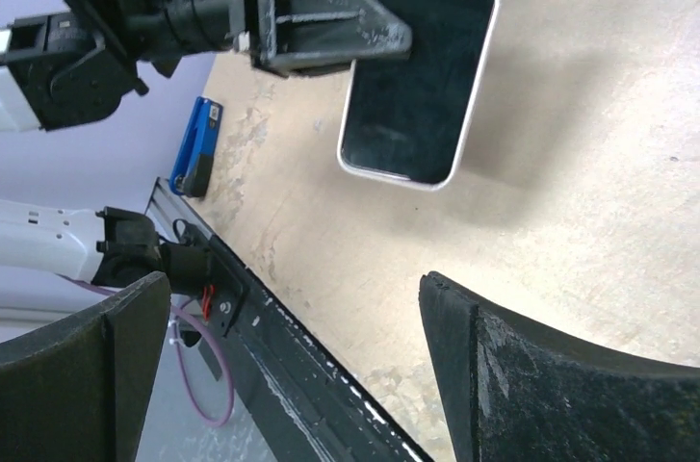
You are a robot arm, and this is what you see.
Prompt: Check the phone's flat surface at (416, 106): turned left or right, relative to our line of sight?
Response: Left.

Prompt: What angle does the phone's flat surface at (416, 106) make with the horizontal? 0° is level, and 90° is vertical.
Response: 30 deg.

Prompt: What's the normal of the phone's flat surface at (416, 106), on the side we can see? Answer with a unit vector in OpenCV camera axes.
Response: (-0.34, 0.12, -0.93)

